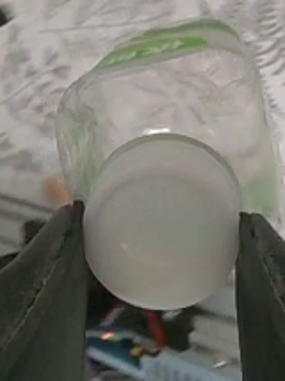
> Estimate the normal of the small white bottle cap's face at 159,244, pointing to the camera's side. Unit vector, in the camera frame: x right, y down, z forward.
(0.02, 0.28, -0.96)
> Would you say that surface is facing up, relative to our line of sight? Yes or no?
No.
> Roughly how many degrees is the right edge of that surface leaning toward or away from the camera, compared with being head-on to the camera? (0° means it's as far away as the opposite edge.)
3 degrees away from the camera.
